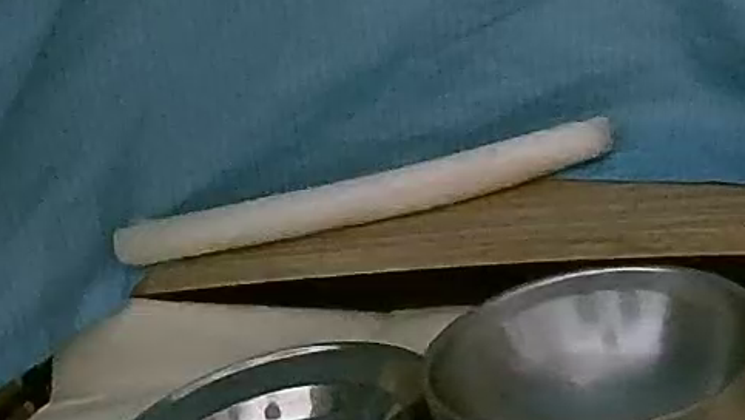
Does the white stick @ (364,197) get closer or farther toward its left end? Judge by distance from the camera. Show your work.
Ends: left (116,263); right (615,145)
Axis, right to left (right, down, forward): (-0.95, 0.22, 0.24)
Result: Farther
